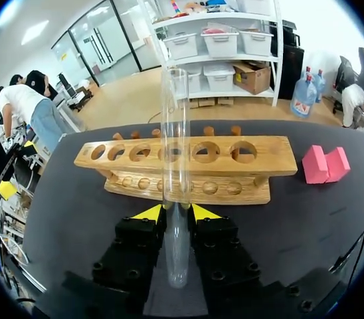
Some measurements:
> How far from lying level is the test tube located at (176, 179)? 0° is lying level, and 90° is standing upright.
25 deg.
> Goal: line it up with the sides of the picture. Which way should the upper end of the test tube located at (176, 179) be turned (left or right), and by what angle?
Turn it 1 deg right.
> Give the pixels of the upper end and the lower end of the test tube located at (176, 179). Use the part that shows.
(176, 68) and (179, 288)
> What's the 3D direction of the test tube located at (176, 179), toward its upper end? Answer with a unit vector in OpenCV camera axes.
(-0.02, -0.99, 0.15)
